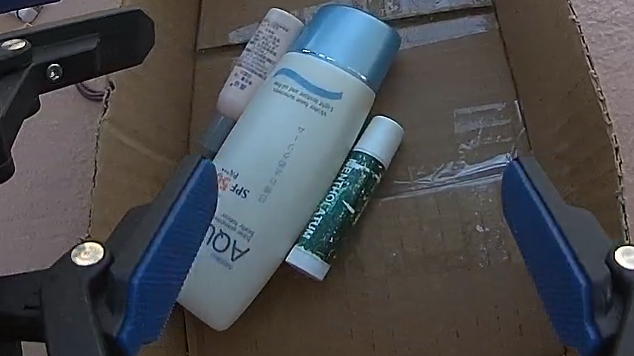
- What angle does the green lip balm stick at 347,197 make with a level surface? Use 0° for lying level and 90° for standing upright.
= 3°
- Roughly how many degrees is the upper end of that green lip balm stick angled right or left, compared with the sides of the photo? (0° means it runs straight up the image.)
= 31° right
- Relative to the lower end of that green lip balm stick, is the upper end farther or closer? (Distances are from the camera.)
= farther
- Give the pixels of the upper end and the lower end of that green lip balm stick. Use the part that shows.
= 393,120 and 301,273
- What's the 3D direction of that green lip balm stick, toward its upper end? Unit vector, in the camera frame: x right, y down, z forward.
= (0.52, -0.84, 0.14)
